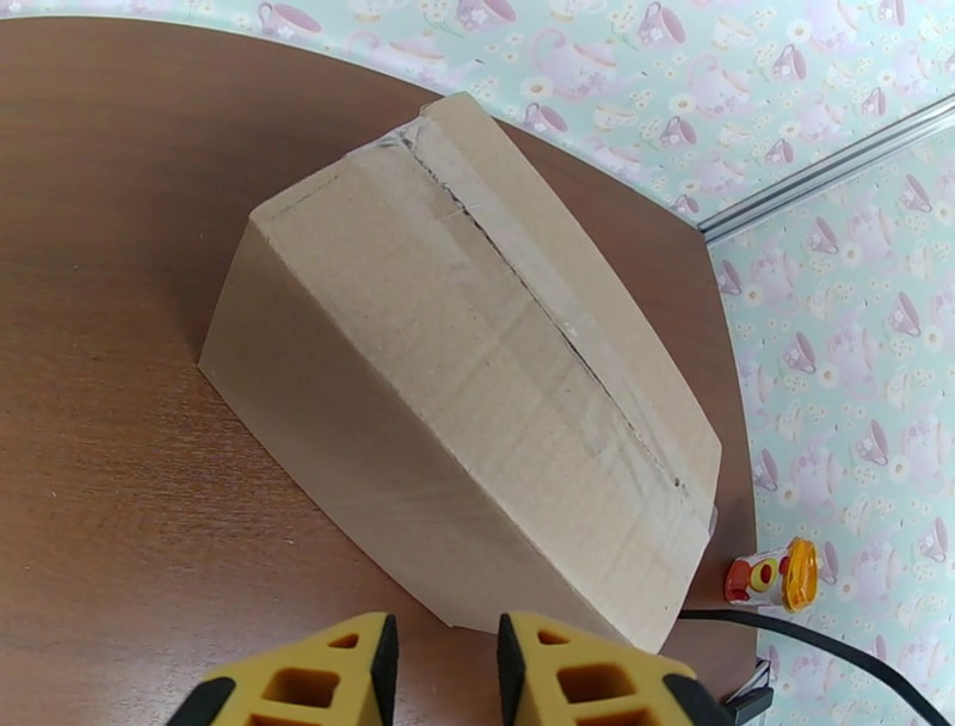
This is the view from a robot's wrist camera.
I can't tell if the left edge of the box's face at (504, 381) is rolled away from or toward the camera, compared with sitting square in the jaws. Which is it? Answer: Toward
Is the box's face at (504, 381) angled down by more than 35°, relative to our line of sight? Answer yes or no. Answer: No
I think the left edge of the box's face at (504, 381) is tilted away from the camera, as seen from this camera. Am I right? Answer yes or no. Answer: No
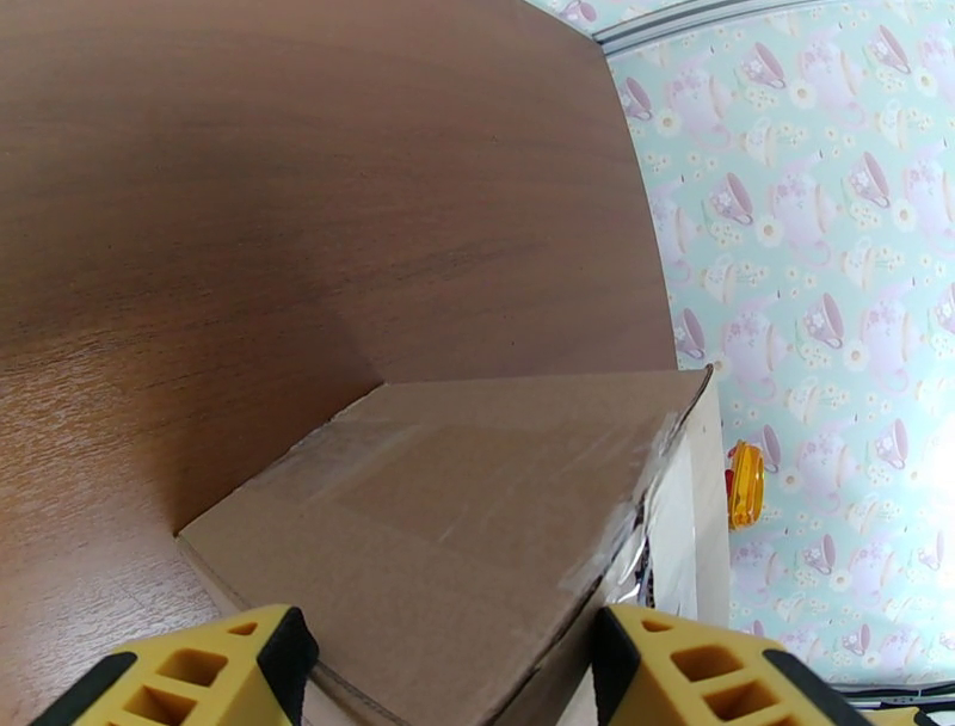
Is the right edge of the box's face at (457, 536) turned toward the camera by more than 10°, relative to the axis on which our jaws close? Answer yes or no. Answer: Yes
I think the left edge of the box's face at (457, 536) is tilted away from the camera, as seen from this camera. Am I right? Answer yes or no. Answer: Yes
